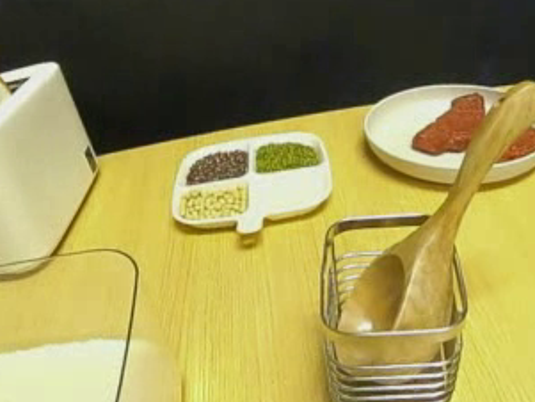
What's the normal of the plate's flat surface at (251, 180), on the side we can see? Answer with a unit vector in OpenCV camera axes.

[-0.18, -0.80, -0.57]

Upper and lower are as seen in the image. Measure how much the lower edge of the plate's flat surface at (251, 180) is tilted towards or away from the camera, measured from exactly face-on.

Towards by 57 degrees.

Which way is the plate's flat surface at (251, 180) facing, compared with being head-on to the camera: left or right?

Left.

